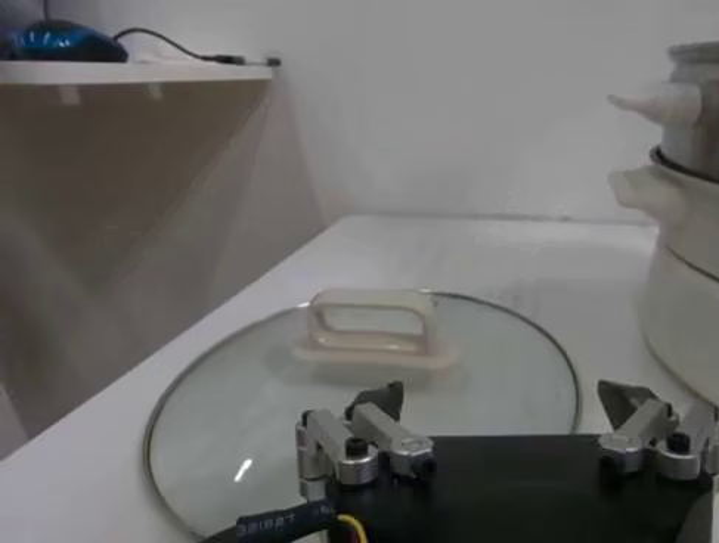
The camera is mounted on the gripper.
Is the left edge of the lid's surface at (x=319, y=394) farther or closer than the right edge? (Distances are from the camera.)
farther
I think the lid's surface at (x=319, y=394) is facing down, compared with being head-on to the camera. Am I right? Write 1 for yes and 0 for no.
0
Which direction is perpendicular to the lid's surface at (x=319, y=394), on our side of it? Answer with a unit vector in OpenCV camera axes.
x=-0.09, y=-0.92, z=-0.39
